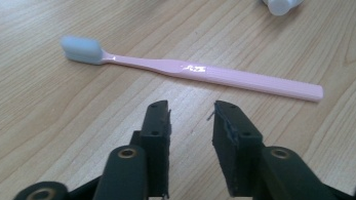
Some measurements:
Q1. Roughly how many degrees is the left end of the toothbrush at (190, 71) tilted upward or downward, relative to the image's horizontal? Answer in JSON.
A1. {"direction": "up", "degrees": 10}

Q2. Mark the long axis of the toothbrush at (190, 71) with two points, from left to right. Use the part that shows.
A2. (60, 49) and (323, 94)

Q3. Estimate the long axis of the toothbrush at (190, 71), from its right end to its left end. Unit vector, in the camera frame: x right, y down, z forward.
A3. [-0.99, -0.17, 0.01]

